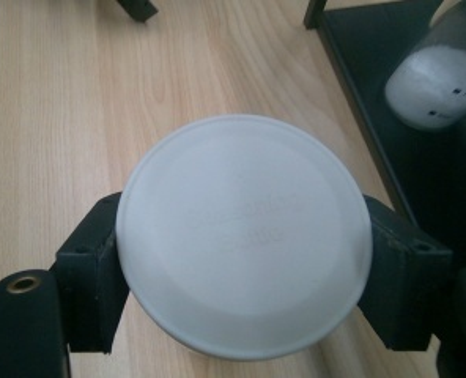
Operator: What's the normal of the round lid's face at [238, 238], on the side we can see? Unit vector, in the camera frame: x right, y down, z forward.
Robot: [0.13, -0.40, -0.91]
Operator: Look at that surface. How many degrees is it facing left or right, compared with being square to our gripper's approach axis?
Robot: Right by 3°.
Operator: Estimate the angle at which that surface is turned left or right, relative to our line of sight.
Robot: Right by 9°.
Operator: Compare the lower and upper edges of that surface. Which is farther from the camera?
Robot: Upper.
